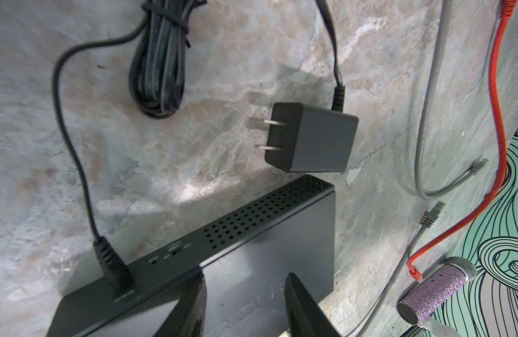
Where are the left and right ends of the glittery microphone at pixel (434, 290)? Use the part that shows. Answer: (402, 317) and (469, 261)
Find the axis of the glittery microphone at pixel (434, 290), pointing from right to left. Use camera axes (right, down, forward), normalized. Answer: [-0.87, 0.21, -0.44]
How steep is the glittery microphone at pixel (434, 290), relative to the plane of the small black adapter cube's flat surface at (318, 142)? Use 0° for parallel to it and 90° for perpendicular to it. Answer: 2°
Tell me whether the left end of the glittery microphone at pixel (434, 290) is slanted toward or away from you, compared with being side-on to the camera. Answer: toward me
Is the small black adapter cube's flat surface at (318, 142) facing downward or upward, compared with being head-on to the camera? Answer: downward
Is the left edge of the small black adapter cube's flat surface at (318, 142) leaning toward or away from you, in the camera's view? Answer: toward me
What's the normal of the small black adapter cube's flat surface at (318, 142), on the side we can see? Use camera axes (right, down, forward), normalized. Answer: [0.51, 0.28, -0.81]
